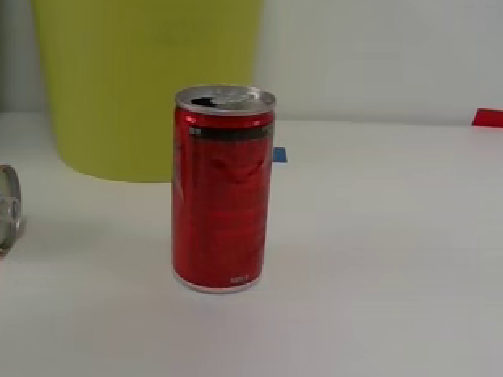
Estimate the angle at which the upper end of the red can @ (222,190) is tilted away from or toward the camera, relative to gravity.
Toward the camera by 1°
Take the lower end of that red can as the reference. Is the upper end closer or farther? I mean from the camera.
Closer
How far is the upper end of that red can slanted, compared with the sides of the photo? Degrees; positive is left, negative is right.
-3
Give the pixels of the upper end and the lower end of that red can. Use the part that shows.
(228,85) and (217,292)
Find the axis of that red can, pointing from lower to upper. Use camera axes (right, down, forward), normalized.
(0.07, -0.91, -0.41)
